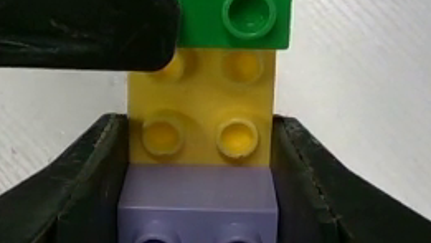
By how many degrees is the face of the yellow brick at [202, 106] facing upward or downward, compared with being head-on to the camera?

19 degrees down

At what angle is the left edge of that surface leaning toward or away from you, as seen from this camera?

1 degree toward

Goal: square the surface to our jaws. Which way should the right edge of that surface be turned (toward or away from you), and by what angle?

turn it 1 degree toward me

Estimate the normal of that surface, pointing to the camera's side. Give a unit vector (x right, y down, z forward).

(0.03, 0.35, -0.94)

